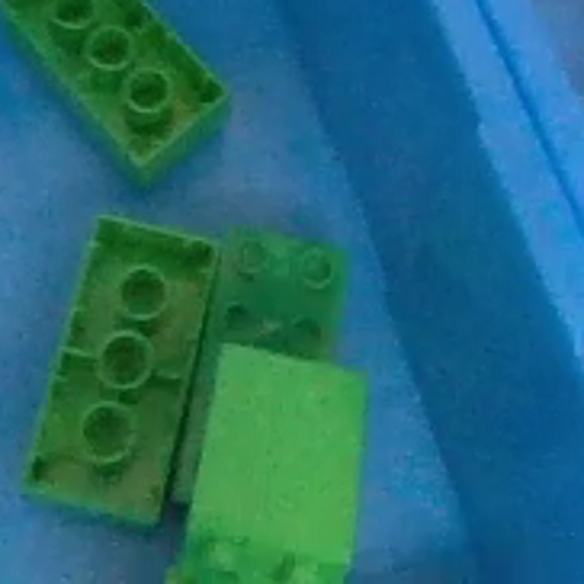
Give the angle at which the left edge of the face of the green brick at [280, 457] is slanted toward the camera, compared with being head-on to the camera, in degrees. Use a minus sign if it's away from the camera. 6
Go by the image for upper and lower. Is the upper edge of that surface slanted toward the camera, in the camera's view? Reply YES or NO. NO
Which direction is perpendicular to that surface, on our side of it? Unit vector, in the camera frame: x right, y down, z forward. [0.11, -0.46, -0.88]
